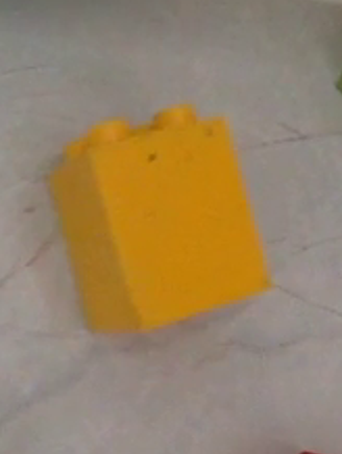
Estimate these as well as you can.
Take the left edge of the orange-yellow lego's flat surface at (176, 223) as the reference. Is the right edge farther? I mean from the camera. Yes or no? Yes.
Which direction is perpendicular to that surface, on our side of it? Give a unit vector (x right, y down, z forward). [0.39, -0.13, -0.91]
